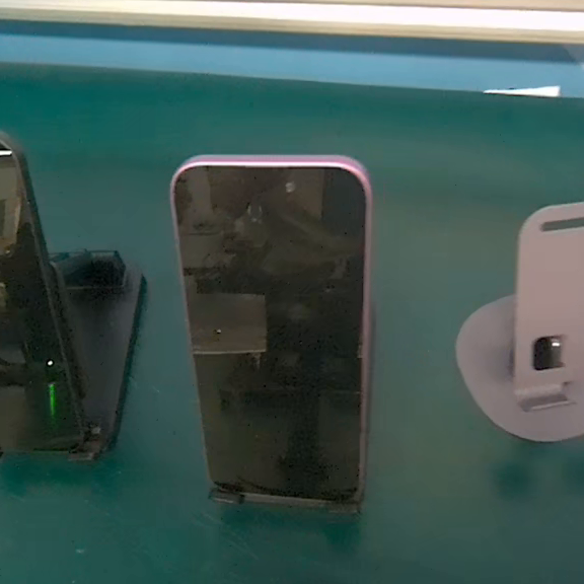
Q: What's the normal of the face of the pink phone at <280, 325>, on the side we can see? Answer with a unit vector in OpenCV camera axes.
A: (-0.16, 0.48, -0.86)
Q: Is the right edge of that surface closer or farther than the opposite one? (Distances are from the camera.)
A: Closer.
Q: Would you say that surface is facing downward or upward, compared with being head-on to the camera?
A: Down.
